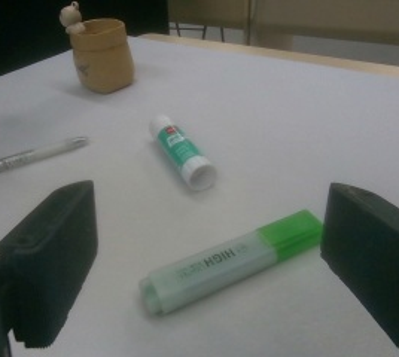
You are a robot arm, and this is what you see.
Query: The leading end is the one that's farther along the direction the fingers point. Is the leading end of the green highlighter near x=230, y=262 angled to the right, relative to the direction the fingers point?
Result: Yes
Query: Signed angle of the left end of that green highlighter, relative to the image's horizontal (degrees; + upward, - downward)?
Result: -24
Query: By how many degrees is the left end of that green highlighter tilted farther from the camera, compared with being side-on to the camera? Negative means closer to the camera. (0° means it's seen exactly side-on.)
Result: -22
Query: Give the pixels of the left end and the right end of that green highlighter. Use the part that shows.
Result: x=141, y=301 and x=320, y=222
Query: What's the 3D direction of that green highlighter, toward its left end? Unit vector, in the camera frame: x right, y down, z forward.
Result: x=-0.89, y=0.30, z=-0.35
